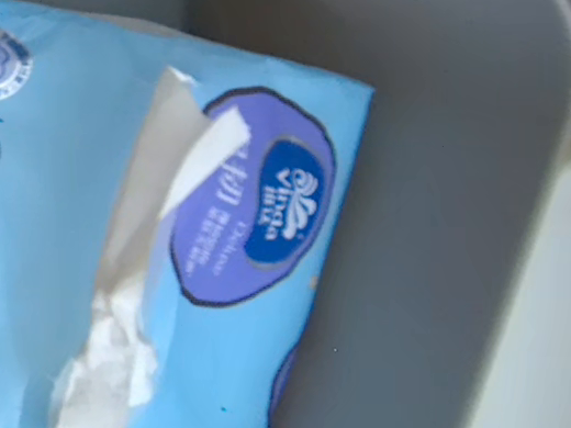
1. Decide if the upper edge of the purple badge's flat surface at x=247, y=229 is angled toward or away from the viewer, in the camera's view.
Toward
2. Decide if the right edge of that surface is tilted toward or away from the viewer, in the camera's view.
Away
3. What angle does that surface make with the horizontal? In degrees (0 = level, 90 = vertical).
6 degrees
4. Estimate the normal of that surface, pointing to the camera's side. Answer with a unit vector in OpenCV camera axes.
x=0.69, y=0.35, z=-0.64
